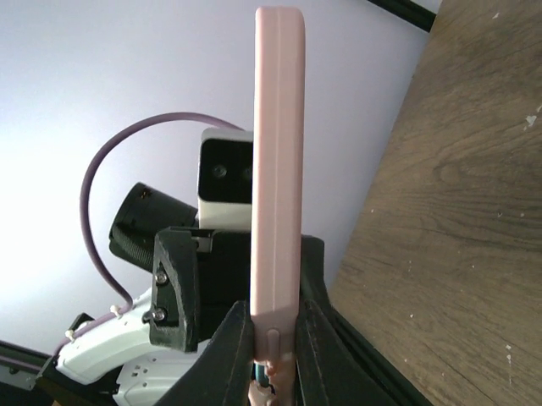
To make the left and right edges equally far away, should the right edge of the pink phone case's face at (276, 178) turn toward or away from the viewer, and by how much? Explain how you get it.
Normal (right, down, forward): [-0.02, 0.05, -1.00]
Result: 0°
